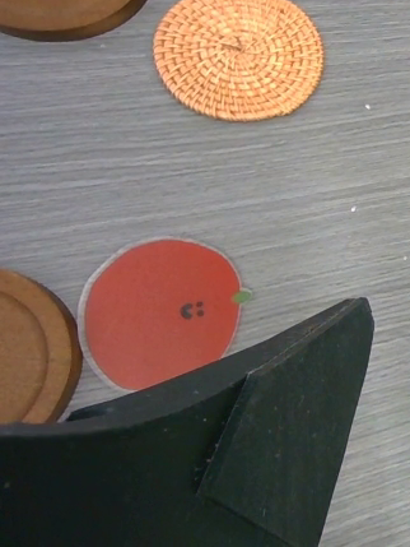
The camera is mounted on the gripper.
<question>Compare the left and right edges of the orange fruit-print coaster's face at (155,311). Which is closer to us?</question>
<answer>right</answer>
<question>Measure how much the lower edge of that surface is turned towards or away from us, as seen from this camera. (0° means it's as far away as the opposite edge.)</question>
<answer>8 degrees towards</answer>
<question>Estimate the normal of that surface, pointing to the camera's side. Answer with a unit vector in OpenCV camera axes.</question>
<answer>[-0.26, -0.19, -0.95]</answer>
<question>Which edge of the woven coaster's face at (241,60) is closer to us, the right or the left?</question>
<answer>right</answer>
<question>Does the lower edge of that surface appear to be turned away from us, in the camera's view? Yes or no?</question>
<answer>no</answer>
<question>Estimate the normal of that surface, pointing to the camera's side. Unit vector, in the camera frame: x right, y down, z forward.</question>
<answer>[-0.27, -0.19, -0.95]</answer>
